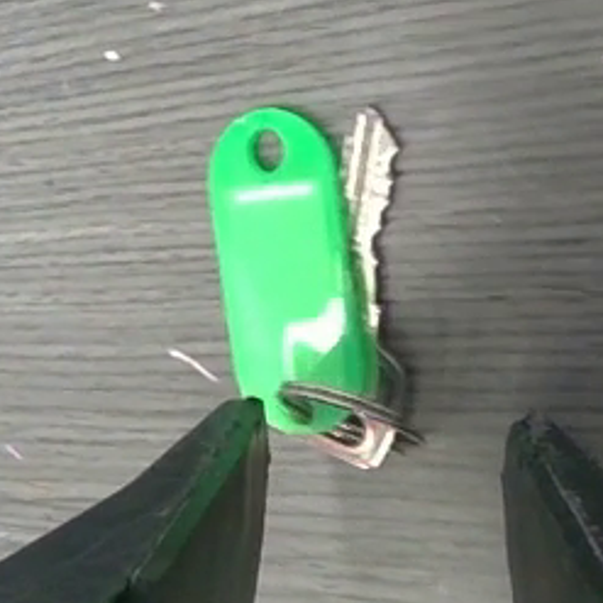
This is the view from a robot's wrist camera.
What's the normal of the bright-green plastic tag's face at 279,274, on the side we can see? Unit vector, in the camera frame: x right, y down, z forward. (-0.48, 0.17, -0.86)
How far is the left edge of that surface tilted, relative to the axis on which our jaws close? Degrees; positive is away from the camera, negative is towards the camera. 24
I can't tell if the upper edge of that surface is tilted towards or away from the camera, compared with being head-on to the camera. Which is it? Towards the camera.
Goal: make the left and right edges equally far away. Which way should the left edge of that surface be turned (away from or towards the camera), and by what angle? Turn it 30 deg towards the camera.
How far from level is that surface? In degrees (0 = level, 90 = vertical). 5 deg.
